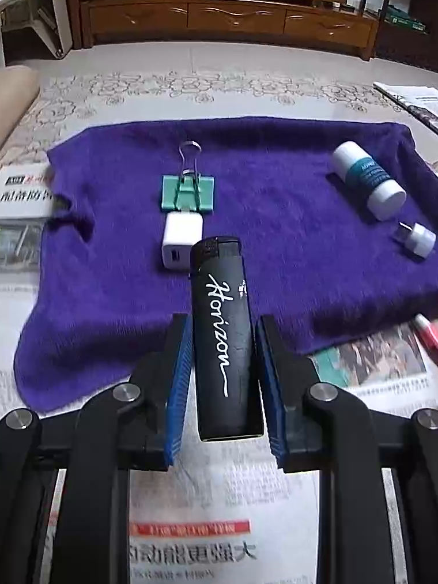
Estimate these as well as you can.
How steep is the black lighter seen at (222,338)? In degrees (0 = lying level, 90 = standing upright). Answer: 11 degrees
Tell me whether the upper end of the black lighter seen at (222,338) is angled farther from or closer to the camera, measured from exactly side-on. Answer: farther from the camera
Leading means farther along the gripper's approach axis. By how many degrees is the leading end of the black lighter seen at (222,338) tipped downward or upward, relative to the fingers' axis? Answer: 43 degrees upward
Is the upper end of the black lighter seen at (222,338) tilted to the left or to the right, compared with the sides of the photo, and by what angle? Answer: 4 degrees to the left
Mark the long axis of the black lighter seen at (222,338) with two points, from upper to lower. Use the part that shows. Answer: (216,236) and (229,439)
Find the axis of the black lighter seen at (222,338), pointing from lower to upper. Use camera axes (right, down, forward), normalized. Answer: [-0.06, -0.92, 0.38]
